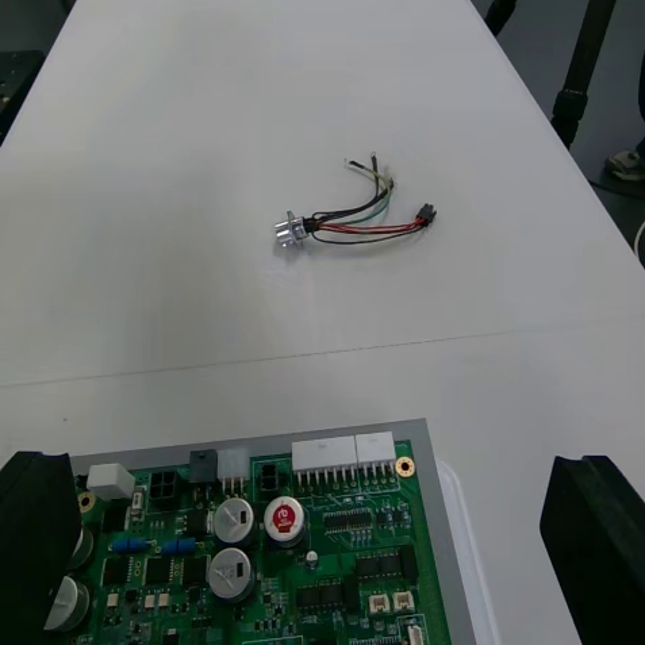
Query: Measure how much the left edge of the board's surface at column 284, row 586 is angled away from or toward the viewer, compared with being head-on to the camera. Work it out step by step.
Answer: Normal (right, down, forward): [-0.07, -0.51, -0.86]
Result: 7° away from the viewer
